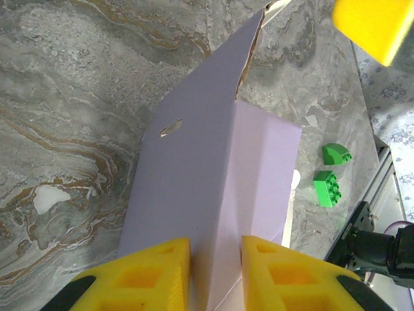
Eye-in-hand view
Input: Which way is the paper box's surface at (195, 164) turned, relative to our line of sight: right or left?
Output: Left
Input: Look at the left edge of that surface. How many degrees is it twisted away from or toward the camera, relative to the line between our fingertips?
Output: 57 degrees away
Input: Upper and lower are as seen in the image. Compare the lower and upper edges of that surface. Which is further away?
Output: Upper
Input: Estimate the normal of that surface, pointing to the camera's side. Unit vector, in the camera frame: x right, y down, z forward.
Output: [-0.86, -0.26, -0.45]
